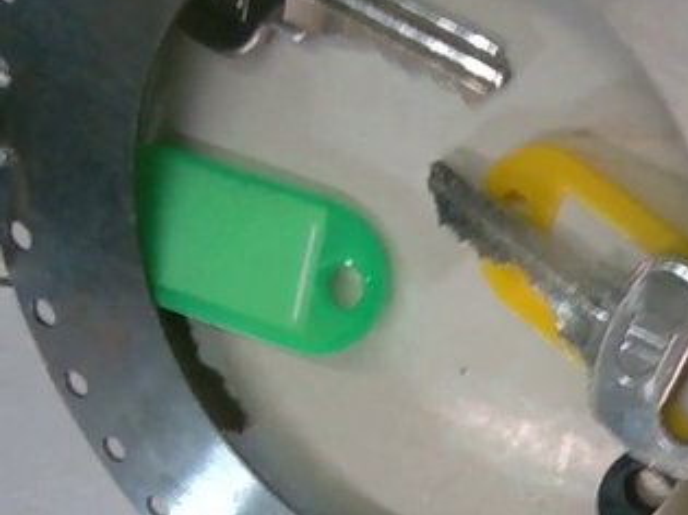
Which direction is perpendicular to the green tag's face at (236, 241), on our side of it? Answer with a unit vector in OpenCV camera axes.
x=-0.56, y=0.06, z=-0.83
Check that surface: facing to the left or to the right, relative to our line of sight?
left
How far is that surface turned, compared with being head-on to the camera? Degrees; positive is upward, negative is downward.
-4
